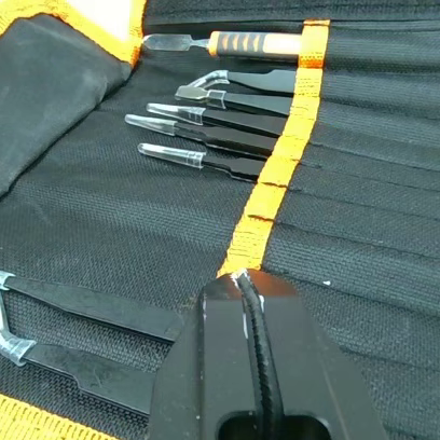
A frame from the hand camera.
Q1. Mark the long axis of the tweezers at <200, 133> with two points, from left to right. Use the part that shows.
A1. <125, 118> and <274, 149>

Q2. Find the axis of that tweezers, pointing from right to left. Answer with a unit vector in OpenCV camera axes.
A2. (-0.90, -0.26, 0.36)

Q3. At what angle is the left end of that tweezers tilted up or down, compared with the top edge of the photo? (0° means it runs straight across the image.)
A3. up by 12°

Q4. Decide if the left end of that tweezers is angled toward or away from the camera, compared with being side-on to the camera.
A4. away from the camera

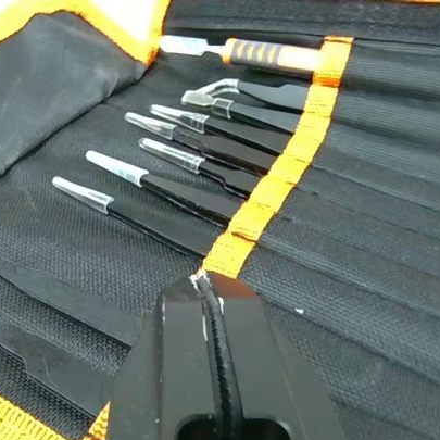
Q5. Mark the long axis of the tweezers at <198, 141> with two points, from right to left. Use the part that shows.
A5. <271, 166> and <125, 116>

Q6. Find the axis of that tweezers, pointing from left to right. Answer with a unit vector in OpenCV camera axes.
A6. (0.86, 0.37, -0.36)

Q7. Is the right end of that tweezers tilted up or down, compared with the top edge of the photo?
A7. down

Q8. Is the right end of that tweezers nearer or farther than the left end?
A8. nearer

